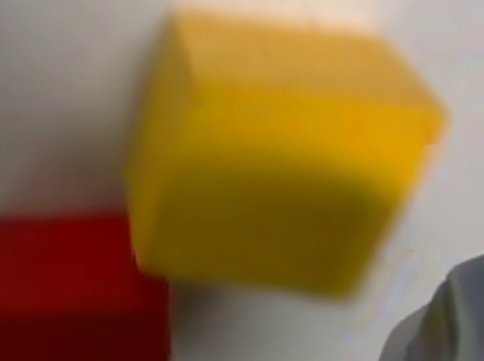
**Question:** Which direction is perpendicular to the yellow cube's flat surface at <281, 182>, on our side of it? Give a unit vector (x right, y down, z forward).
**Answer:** [0.13, 0.45, -0.88]

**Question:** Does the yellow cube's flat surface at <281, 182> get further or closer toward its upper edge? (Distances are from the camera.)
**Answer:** Closer.

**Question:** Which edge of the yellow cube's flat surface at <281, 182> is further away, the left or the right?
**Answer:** Right.

